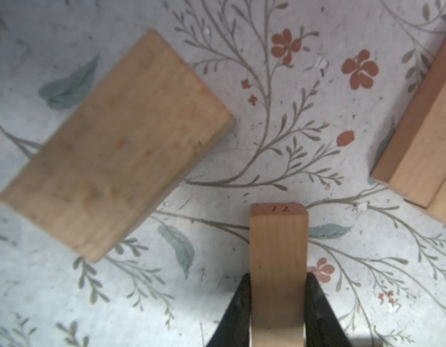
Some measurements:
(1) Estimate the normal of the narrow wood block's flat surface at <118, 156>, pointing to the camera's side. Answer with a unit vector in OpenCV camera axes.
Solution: x=-0.11, y=0.19, z=-0.98
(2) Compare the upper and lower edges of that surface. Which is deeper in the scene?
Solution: lower
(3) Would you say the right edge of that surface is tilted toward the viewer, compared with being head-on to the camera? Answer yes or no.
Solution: yes
